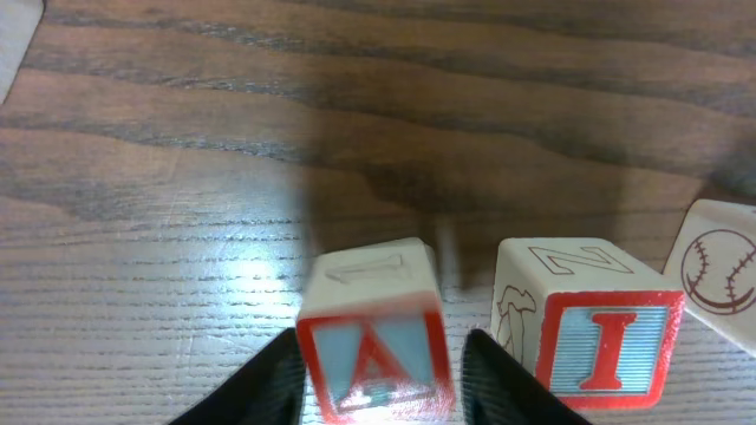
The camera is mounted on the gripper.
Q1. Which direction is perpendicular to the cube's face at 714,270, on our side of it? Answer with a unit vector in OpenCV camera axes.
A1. [-0.98, -0.18, -0.04]

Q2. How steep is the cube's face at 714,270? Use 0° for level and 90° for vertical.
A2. 89°.

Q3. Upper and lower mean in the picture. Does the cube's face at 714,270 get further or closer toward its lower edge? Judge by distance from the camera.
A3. Closer.

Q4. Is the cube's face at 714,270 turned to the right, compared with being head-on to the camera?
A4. No.

